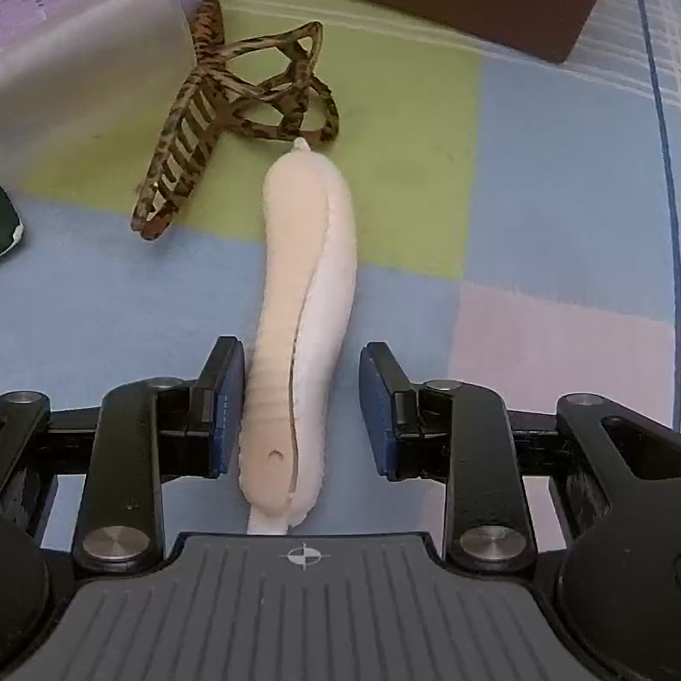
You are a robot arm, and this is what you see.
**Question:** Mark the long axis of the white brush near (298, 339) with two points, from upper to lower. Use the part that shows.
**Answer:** (326, 141) and (269, 536)

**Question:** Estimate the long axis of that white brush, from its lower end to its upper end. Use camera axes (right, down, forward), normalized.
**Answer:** [0.11, -0.94, 0.31]

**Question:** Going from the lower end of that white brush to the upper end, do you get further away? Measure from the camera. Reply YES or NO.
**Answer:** YES

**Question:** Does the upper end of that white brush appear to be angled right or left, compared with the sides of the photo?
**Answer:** right

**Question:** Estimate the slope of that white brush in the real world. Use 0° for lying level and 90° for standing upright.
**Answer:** 1°

